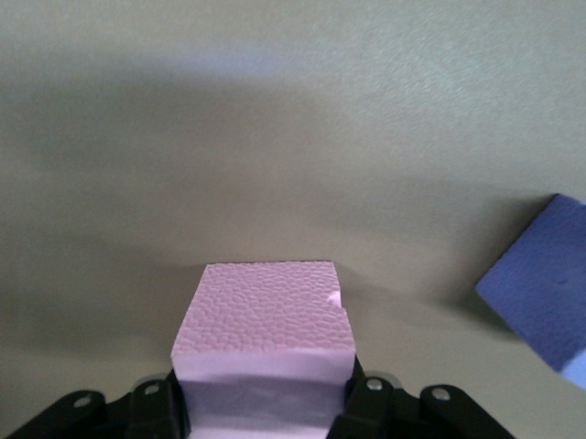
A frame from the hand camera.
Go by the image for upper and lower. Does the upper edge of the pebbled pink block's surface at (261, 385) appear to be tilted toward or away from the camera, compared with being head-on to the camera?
Toward the camera
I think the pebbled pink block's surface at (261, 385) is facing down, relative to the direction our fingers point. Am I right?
Yes
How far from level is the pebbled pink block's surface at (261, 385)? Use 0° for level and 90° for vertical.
1°
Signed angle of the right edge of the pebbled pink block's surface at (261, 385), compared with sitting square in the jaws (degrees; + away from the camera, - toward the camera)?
1
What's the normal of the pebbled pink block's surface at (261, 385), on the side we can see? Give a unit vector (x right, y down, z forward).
(0.03, 0.33, -0.94)
